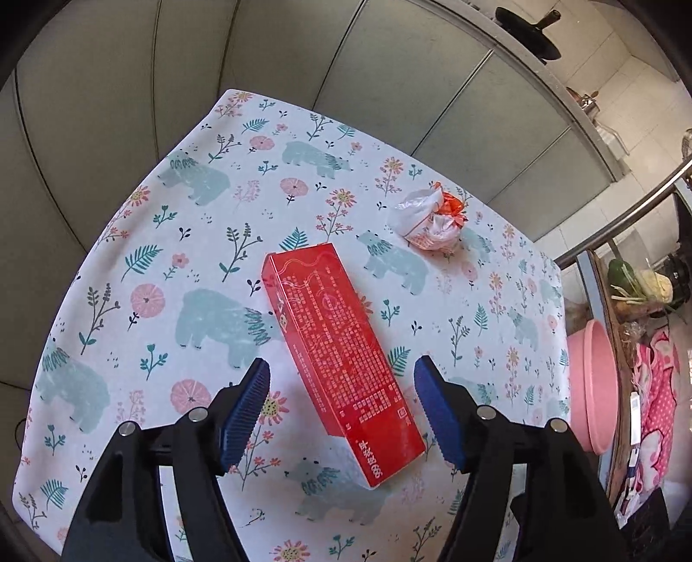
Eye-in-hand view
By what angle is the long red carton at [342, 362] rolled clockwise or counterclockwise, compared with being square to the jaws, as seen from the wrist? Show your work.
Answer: Ends: upper [290, 245]; lower [398, 476]
Axis, lower to upper (right, down, forward): x=-0.42, y=-0.87, z=0.26
Fingers: x=-0.02, y=-0.22, z=0.98
Result: 28 deg counterclockwise
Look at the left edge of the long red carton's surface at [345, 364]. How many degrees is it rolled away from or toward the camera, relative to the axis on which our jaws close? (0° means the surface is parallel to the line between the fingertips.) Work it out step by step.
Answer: Normal (right, down, forward): x=0.37, y=-0.42, z=-0.83
Line between the fingertips: x=1.00, y=0.01, z=0.02
Result: 21 deg toward
